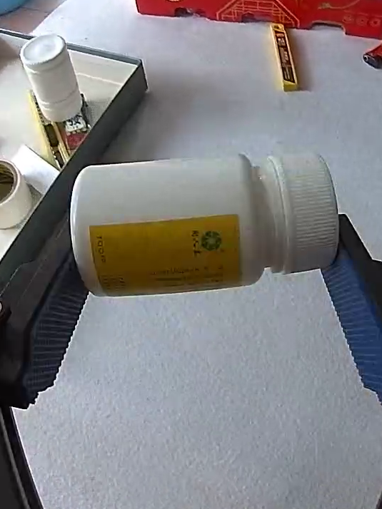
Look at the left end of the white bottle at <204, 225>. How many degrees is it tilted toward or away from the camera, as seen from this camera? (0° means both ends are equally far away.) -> 4 deg toward.
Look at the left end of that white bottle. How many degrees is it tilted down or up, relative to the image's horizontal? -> 6 deg down.
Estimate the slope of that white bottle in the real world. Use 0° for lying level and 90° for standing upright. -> 4 deg.
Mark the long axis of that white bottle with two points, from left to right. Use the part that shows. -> <71, 235> and <337, 209>
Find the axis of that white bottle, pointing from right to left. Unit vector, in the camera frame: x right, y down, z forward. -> [-0.99, 0.10, -0.03]
